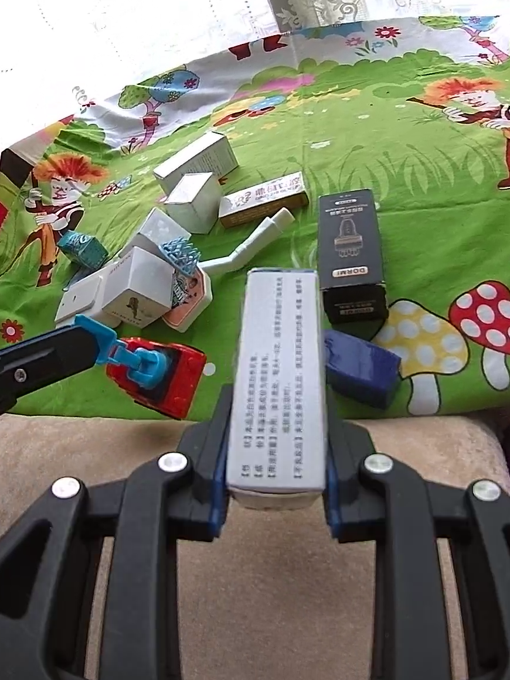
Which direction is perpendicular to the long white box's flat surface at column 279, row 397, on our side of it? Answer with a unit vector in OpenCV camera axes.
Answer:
x=-0.07, y=-0.57, z=-0.82
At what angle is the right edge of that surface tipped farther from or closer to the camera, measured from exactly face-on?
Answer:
closer by 1°
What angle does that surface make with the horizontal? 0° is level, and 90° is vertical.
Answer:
17°
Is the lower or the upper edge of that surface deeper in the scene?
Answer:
upper
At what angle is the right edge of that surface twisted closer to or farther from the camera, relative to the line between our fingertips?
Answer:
closer by 1°
